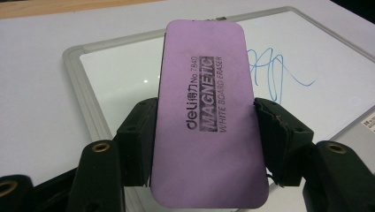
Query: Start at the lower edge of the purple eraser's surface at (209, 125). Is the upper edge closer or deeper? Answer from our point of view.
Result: deeper
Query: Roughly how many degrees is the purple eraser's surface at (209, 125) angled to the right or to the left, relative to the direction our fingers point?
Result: 3° right
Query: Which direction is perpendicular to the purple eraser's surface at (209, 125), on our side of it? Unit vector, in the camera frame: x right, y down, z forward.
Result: x=0.04, y=-0.40, z=-0.91
